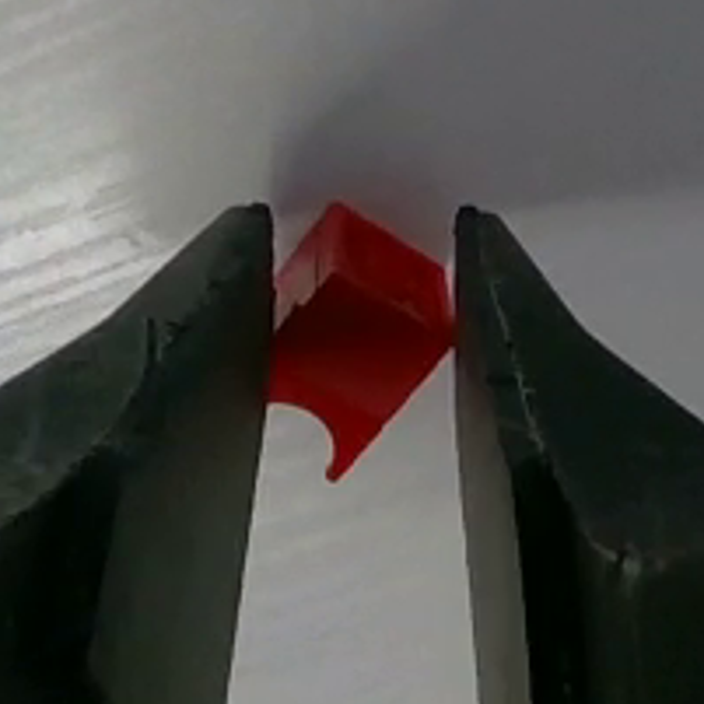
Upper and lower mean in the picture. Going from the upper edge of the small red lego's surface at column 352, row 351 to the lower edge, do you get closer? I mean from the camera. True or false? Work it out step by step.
Normal (right, down, forward): (-0.01, 0.45, -0.89)
Result: false

